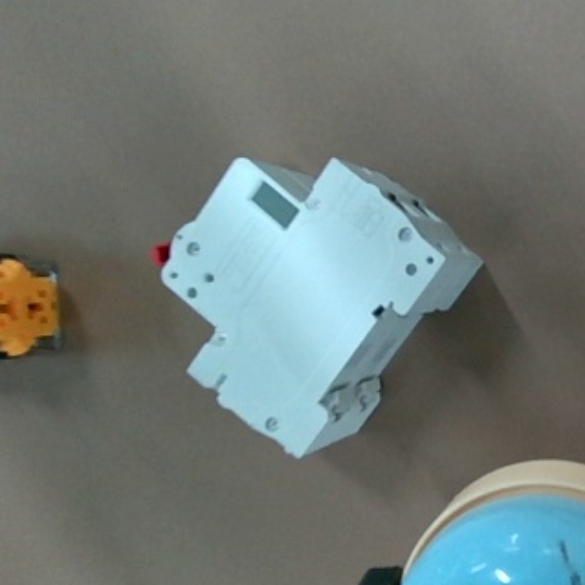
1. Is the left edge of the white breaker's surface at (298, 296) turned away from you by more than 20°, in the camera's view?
yep
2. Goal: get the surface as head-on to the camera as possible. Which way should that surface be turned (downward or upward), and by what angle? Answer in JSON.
{"turn": "up", "degrees": 1}
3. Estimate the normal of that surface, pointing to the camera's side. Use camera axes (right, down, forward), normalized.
x=-0.52, y=0.01, z=-0.85
